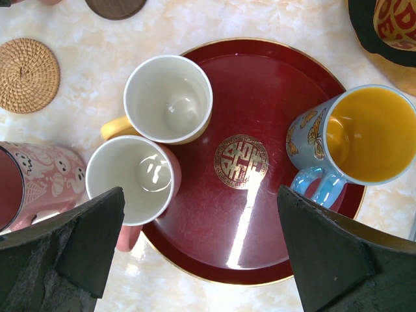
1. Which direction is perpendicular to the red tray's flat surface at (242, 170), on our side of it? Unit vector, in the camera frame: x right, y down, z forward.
x=-0.01, y=-0.01, z=-1.00
